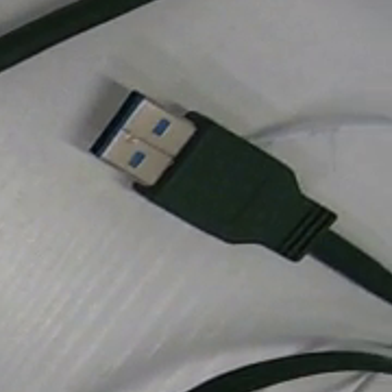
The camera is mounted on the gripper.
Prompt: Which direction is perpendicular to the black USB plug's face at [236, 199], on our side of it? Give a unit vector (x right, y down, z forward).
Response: (0.51, 0.36, -0.78)

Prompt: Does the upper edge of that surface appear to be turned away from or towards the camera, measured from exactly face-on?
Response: towards the camera

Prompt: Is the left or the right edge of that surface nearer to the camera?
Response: the left edge

